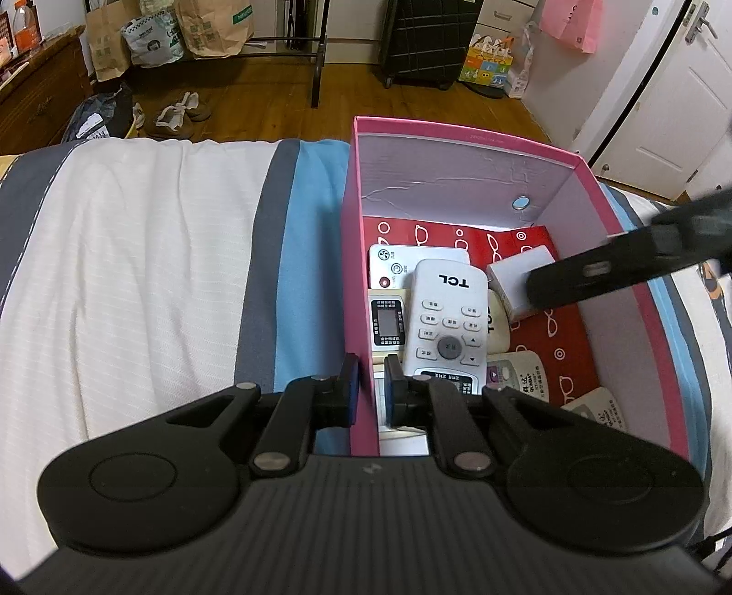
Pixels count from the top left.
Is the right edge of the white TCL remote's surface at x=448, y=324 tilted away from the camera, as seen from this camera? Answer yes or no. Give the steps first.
Normal (right, down, forward): [0.08, -0.47, -0.88]
Result: Yes.
